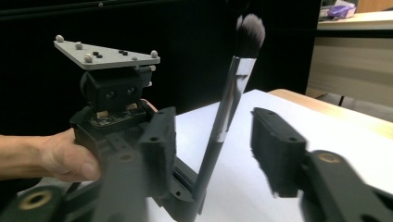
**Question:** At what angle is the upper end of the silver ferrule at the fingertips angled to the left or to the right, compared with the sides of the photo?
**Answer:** 19 degrees to the right.

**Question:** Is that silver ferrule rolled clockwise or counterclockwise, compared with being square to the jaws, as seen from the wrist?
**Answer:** Clockwise.

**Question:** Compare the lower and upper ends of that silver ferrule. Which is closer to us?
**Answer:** The upper end.

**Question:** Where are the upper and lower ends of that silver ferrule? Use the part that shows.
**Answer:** 245,55 and 216,141

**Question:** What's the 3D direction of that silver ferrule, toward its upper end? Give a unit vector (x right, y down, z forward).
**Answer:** (0.22, -0.86, -0.46)

